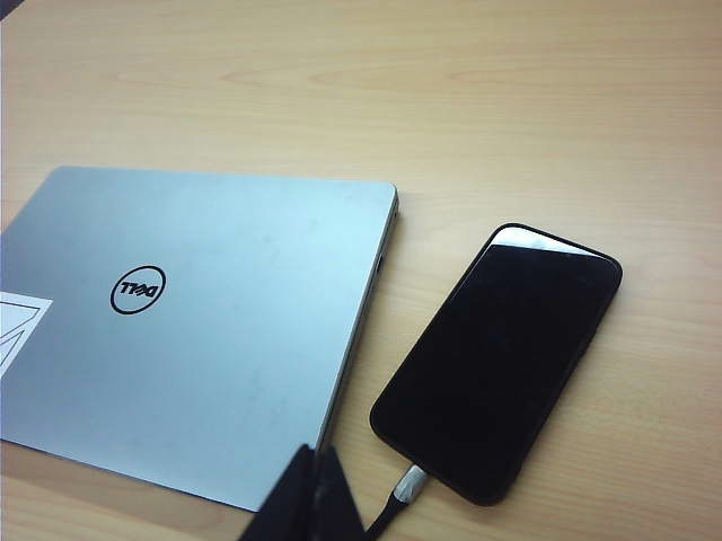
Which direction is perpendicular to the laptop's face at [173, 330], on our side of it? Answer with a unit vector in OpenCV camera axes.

(-0.21, -0.57, -0.80)

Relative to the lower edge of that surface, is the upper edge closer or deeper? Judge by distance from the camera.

deeper

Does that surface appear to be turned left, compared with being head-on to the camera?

yes

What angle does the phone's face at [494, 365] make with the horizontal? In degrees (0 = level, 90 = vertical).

1 deg

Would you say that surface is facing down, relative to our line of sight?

no

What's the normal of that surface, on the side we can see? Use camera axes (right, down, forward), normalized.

(-0.22, -0.57, -0.79)

